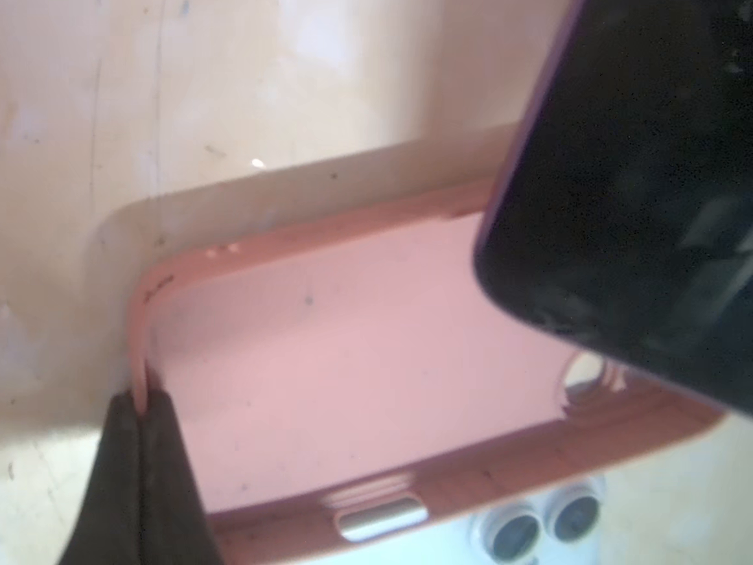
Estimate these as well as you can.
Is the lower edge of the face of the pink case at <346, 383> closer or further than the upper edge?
further
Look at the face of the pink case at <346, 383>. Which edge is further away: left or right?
the right edge
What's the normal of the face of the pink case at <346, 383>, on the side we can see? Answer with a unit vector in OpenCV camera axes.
[0.55, 0.42, -0.72]
